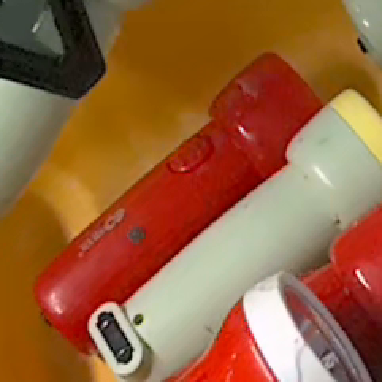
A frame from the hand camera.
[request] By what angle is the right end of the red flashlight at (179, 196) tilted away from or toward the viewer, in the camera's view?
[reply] Toward by 4°
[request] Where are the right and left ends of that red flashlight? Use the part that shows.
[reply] (305, 80) and (46, 319)
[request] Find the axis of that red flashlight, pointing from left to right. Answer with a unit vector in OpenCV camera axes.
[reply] x=0.75, y=-0.66, z=-0.06
